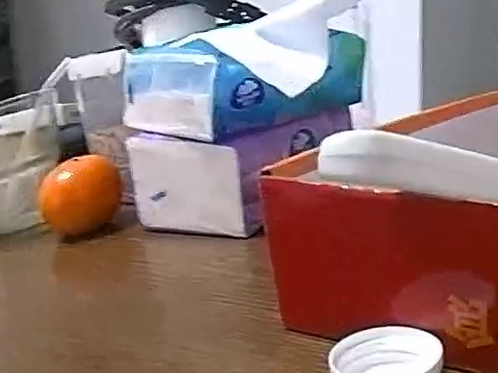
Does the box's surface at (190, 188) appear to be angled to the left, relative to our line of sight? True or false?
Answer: true
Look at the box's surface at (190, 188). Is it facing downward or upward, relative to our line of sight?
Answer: down
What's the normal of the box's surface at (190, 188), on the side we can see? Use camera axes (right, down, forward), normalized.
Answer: x=-0.61, y=0.30, z=-0.74
